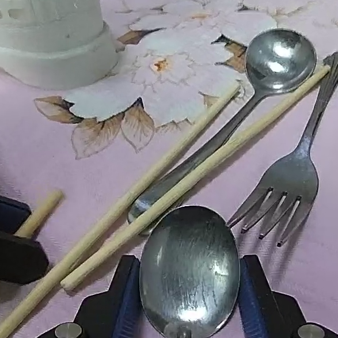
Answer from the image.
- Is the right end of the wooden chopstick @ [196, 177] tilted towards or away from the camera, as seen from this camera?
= Away.
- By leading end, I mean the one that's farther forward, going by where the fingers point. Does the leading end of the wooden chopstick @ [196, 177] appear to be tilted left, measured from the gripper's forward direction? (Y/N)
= N
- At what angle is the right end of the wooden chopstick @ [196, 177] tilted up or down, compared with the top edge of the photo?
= 39 degrees up.
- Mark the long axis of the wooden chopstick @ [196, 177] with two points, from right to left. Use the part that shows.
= [329, 67] and [62, 286]
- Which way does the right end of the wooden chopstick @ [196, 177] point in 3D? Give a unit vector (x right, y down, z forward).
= [0.71, -0.54, 0.46]
